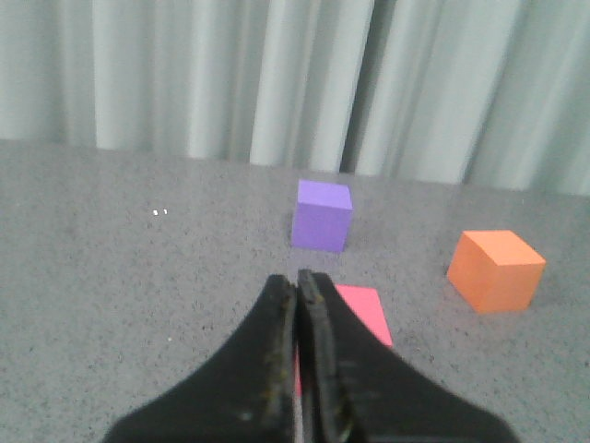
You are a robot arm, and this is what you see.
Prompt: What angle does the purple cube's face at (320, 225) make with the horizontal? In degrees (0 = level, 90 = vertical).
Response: 89°

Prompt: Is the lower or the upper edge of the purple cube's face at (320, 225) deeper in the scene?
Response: lower

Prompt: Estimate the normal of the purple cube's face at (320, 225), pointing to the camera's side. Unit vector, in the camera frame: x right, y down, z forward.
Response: [-0.02, 0.52, -0.85]

